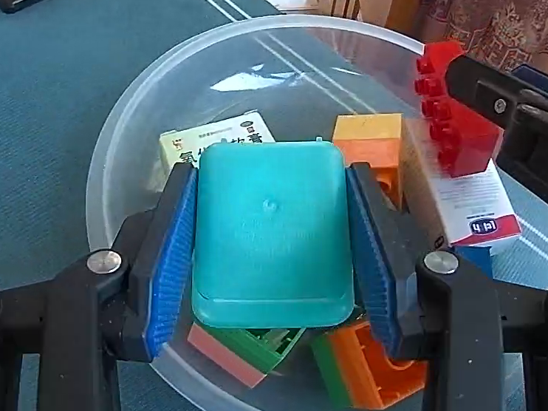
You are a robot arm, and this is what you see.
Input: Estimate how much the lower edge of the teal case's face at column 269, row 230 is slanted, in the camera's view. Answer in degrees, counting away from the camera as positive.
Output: -7
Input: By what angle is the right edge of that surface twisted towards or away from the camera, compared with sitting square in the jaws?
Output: 0 deg
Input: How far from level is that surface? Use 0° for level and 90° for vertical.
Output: 21 deg
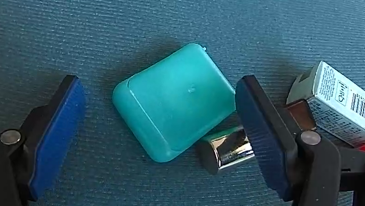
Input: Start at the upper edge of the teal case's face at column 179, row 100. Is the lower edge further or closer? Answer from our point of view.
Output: closer
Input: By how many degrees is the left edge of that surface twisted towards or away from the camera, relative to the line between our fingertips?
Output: towards the camera by 12 deg
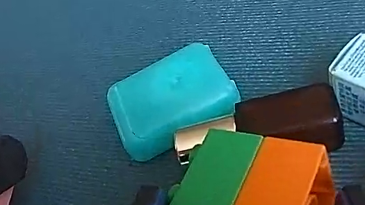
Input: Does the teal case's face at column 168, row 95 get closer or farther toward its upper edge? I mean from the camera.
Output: farther
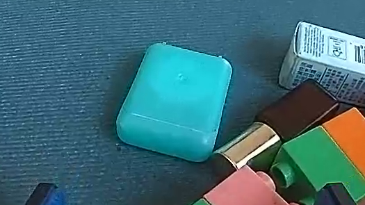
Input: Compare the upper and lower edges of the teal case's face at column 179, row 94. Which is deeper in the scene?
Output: the upper edge
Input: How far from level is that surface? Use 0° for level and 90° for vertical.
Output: 3 deg
